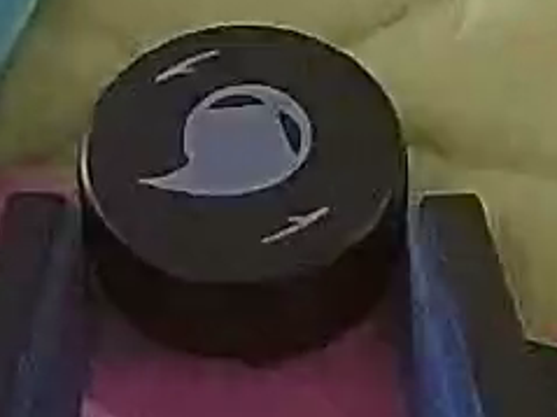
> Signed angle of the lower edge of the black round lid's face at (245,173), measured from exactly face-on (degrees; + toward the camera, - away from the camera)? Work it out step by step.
Normal (right, down, forward): (-0.05, -0.47, -0.88)
Result: 29
